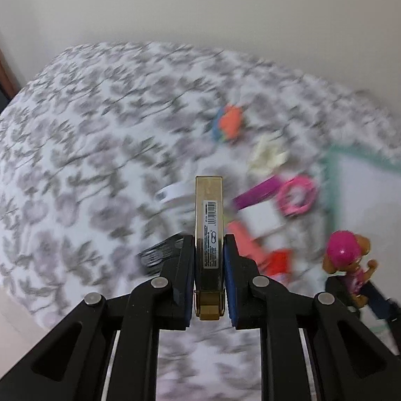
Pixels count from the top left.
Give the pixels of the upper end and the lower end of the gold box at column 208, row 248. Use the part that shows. column 208, row 175 and column 209, row 320
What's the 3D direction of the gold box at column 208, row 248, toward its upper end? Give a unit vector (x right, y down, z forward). (0.00, -0.97, 0.25)
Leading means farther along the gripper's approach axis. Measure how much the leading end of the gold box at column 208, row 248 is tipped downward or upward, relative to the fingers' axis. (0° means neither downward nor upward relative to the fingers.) 56° upward
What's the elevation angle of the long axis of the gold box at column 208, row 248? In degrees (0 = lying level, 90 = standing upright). 8°
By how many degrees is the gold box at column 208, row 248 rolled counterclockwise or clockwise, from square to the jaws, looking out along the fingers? 0°
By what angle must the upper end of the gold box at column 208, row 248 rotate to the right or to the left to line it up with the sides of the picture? 0°
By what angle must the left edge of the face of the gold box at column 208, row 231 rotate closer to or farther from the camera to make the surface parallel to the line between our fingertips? 0°
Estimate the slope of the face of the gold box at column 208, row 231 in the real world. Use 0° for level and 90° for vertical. 8°
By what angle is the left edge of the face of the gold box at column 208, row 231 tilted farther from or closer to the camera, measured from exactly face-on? 2° closer to the camera
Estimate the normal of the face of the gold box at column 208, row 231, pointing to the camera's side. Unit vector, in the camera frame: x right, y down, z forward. (0.00, -0.26, -0.96)
